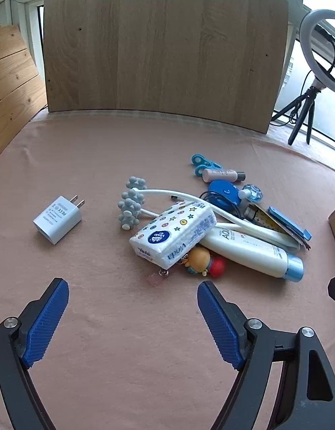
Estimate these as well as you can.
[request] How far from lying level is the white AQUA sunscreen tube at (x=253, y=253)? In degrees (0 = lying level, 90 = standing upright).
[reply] 2°
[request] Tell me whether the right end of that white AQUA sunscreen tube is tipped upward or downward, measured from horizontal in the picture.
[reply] downward
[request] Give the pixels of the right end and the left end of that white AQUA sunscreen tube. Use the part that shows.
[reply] (x=303, y=273) and (x=202, y=233)
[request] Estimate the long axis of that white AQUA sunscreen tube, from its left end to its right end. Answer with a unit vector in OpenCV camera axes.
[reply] x=0.94, y=0.34, z=-0.11
